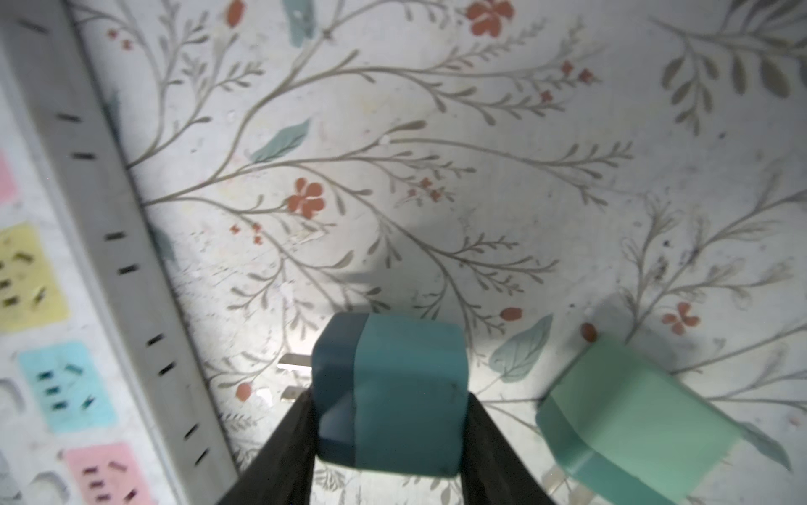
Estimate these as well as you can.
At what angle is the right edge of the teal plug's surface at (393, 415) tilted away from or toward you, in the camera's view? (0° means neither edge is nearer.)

4 deg toward me

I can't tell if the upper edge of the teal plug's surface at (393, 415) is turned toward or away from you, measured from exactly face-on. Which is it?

toward me

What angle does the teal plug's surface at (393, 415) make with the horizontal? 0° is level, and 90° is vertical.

3 deg

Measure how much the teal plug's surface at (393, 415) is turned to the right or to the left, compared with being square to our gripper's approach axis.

4 deg to the left

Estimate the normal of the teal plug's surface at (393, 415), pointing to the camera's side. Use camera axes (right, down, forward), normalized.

x=-0.01, y=0.22, z=-0.98

